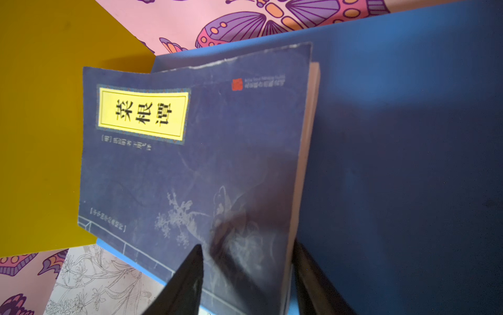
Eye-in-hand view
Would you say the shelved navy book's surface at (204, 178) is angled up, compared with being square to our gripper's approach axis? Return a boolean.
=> True
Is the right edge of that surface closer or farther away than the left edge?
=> Closer
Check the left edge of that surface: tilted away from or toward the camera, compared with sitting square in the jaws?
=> Away
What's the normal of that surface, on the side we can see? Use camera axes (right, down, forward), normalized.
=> x=-0.39, y=-0.02, z=-0.92
